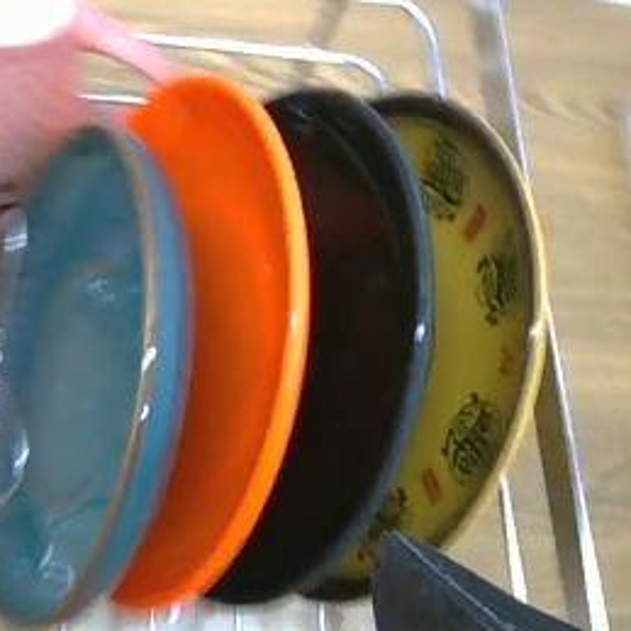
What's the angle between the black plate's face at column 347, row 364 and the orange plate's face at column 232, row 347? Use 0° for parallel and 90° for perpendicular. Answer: 4 degrees.
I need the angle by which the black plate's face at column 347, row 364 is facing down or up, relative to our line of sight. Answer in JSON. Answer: {"direction": "up", "degrees": 11}
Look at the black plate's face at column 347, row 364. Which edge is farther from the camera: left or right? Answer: The left edge.
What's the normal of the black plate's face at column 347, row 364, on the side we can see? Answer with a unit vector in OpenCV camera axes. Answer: (-0.73, -0.17, -0.66)
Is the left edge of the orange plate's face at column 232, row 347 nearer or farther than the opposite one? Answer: Farther.
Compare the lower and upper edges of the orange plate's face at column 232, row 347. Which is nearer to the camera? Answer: The lower edge.
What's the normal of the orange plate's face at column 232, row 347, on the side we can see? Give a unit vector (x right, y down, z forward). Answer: (-0.77, -0.18, -0.61)
